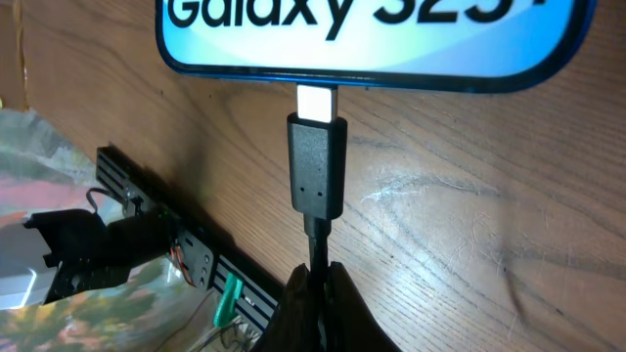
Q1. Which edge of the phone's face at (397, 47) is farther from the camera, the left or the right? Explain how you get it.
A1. Normal (right, down, forward): x=-0.41, y=0.24, z=-0.88
Result: Left.

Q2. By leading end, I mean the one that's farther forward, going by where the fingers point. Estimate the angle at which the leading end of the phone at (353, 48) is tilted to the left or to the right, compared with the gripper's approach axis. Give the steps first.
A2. Ends: left (158, 48); right (580, 50)
Axis, right to left (right, down, forward): x=-0.91, y=-0.16, z=0.37
Fingers: x=0.00, y=-0.42, z=0.91
Result: 66 degrees left.

